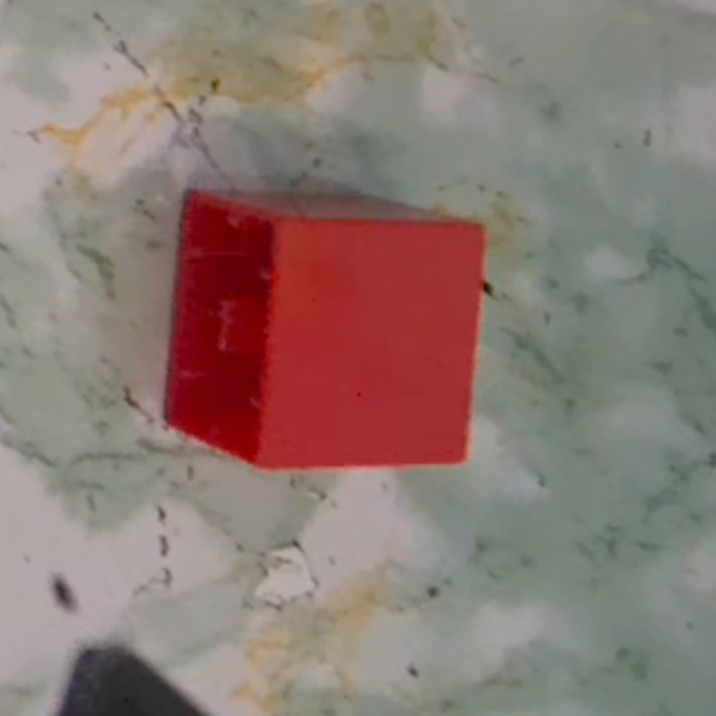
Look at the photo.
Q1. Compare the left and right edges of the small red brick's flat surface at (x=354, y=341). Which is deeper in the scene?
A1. the right edge

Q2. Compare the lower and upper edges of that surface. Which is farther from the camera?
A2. the lower edge

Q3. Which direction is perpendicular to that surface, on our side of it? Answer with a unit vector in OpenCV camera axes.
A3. (0.77, 0.23, -0.60)

